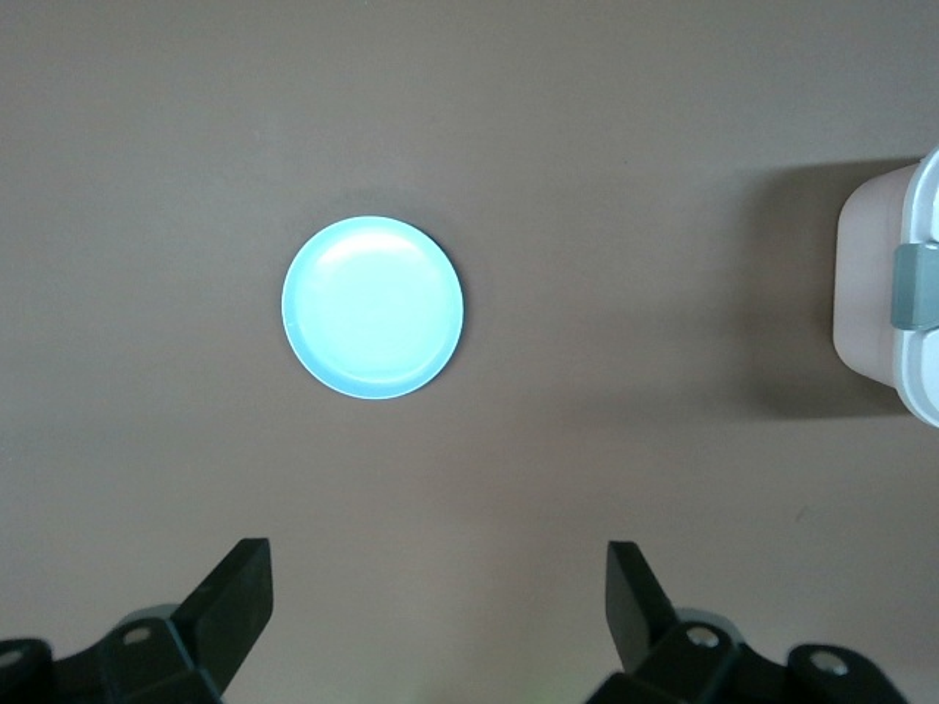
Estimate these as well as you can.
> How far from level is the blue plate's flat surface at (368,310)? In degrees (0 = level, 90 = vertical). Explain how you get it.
Normal (right, down, forward): [-0.05, 0.17, -0.98]
Up: [-0.05, 0.16, -0.99]
Result: 0°
